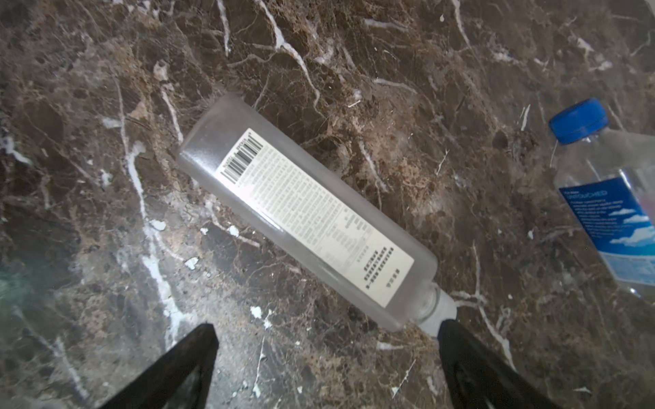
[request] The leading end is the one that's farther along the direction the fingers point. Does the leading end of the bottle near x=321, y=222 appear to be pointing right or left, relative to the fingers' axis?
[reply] Left.
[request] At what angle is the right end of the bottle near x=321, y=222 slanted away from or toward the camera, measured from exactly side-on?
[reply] 5° away.
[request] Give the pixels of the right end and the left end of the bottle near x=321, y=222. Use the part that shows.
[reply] x=447, y=328 and x=199, y=119
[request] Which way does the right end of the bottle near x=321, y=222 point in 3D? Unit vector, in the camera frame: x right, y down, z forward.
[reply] x=0.78, y=0.62, z=0.03
